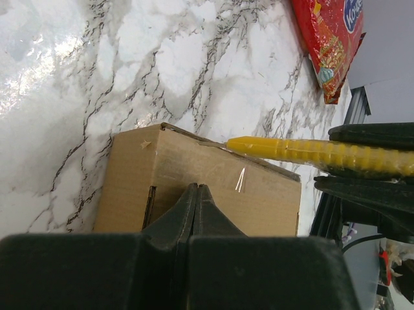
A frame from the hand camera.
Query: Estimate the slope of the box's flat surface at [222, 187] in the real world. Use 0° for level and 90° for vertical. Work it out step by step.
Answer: Normal (right, down, forward): x=0.70, y=-0.01, z=-0.71
Up: x=0.71, y=-0.02, z=-0.70
Result: 1°.
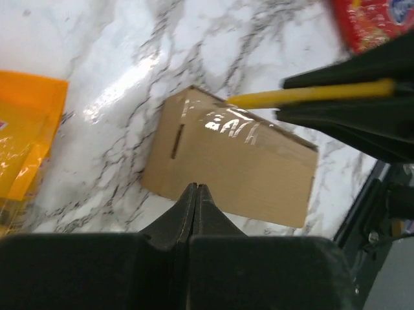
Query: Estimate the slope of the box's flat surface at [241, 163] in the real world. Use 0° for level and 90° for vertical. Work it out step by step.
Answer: Normal (right, down, forward): x=0.49, y=0.07, z=-0.87
Up: x=0.51, y=0.00, z=-0.86
Result: 4°.
